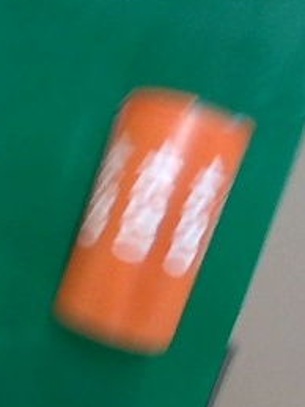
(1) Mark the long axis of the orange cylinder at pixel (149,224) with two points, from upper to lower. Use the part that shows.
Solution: (189,94) and (111,345)
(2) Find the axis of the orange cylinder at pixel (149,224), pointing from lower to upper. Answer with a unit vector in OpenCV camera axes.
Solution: [0.27, -0.96, -0.01]
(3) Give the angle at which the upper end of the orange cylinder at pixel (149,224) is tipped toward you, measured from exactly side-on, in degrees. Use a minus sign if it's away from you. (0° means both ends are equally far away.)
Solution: 3
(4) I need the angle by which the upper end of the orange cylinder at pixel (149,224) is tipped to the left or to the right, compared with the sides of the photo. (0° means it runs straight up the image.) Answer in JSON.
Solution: {"direction": "right", "degrees": 17}
